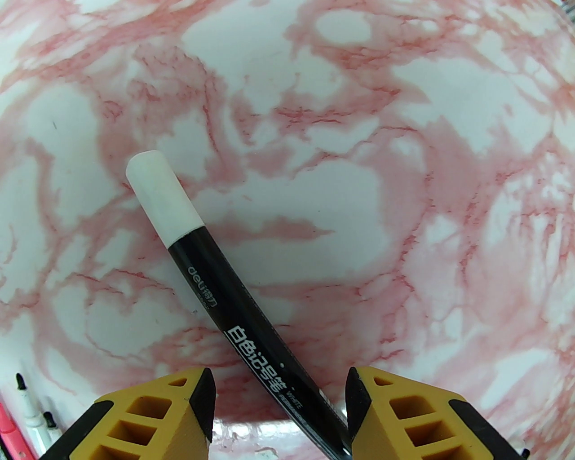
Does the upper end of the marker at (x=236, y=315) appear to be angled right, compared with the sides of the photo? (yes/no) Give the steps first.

Ends: upper (x=137, y=154); lower (x=353, y=457)
Result: No

